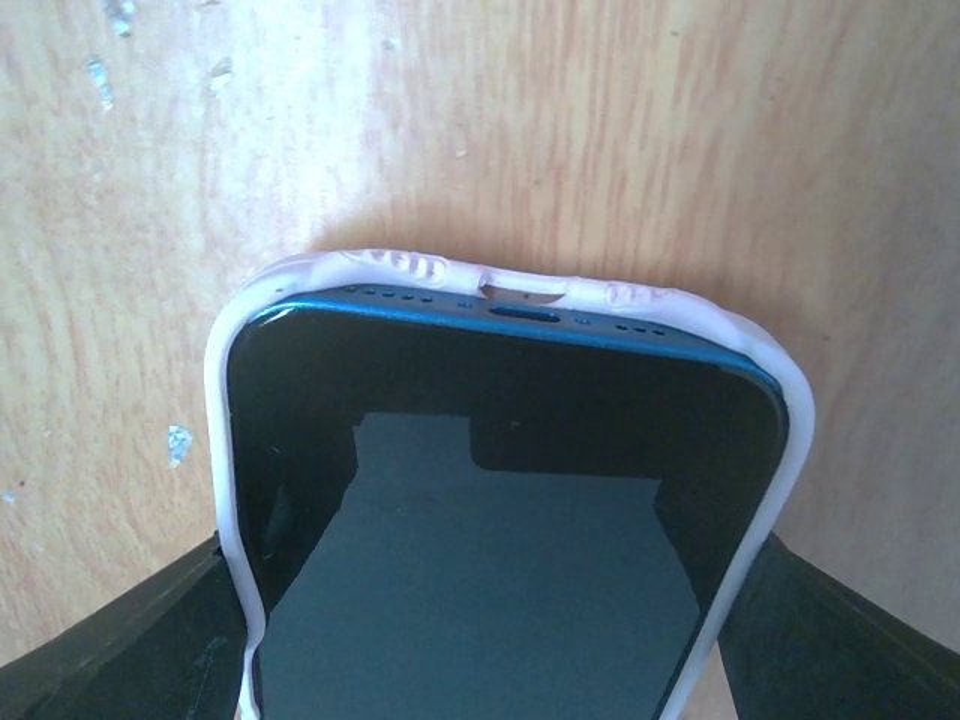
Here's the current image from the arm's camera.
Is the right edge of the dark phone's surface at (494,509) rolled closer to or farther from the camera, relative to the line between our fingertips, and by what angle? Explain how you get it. Normal (right, down, forward): [-0.02, 0.47, -0.88]
Line between the fingertips: [1.00, 0.00, 0.00]
Result: Closer by 1 deg
